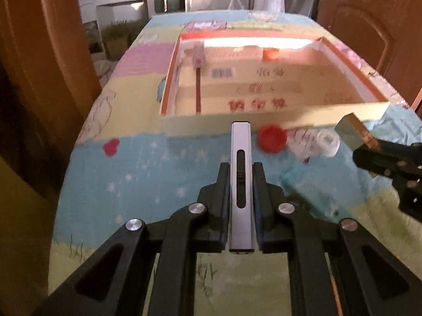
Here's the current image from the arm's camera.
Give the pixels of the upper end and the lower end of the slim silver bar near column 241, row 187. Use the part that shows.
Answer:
column 239, row 122 and column 242, row 252
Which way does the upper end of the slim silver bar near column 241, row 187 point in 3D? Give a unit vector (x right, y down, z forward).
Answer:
x=0.08, y=-0.80, z=0.60
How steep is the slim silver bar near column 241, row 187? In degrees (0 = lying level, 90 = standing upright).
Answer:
3 deg
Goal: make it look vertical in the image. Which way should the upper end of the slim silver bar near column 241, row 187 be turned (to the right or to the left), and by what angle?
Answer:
turn it 1 deg to the right
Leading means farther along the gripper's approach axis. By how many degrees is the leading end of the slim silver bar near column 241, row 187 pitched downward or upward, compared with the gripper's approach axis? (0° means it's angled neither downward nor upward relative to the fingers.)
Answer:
26 deg upward
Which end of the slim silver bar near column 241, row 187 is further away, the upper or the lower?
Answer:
the upper end
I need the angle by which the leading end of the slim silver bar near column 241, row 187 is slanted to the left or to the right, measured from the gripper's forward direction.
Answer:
1 deg to the left
